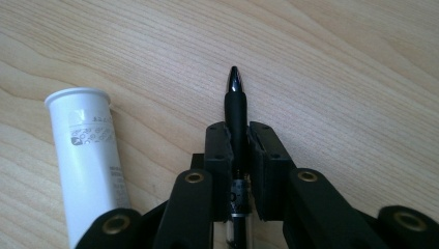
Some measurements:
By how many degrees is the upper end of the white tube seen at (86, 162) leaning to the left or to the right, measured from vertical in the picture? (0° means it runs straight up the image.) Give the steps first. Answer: Ends: upper (74, 87); lower (99, 238)
Result: 9° left
